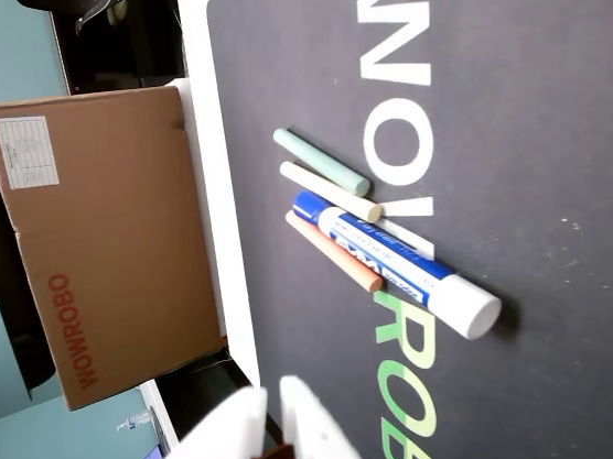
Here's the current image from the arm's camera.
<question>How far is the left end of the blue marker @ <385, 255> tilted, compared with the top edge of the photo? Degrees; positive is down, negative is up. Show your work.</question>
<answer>Ends: left <297, 197>; right <491, 325>
Result: -33</answer>
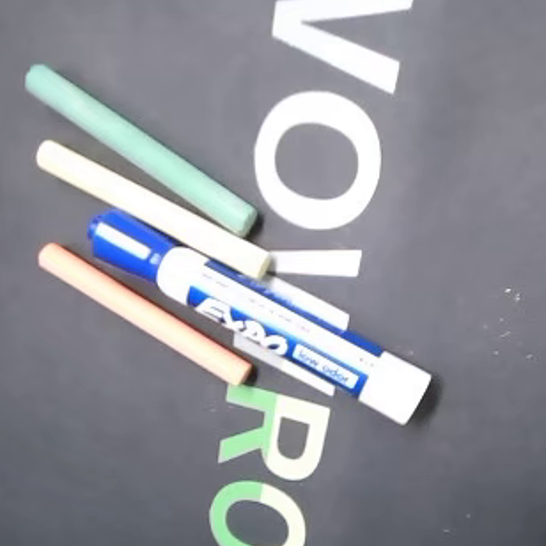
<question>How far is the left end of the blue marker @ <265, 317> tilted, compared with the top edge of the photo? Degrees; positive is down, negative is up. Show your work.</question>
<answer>Ends: left <91, 222>; right <420, 401>
Result: -29</answer>
